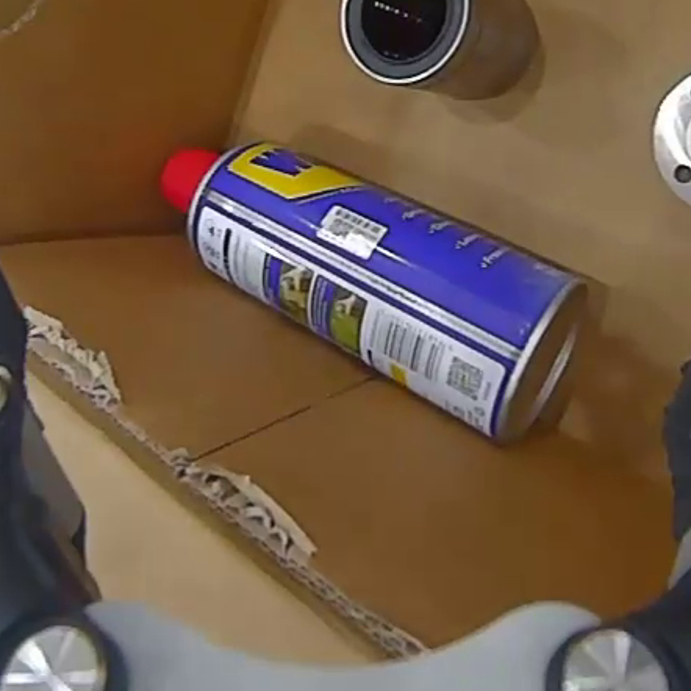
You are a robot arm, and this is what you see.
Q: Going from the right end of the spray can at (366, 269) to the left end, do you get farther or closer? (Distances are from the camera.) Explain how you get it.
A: Ends: left (167, 163); right (570, 378)
Axis, right to left (right, down, forward): [-0.78, -0.46, 0.42]
Result: farther
